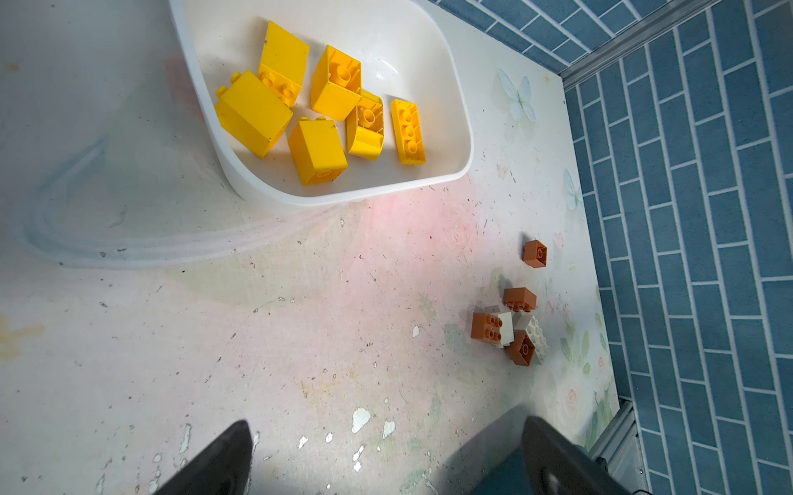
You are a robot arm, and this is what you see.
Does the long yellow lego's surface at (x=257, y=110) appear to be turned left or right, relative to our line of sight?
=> right
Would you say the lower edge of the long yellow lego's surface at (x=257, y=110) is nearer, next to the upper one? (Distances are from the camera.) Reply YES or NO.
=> YES
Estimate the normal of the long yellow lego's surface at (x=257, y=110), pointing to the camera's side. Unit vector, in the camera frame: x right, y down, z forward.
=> [0.60, -0.15, -0.78]
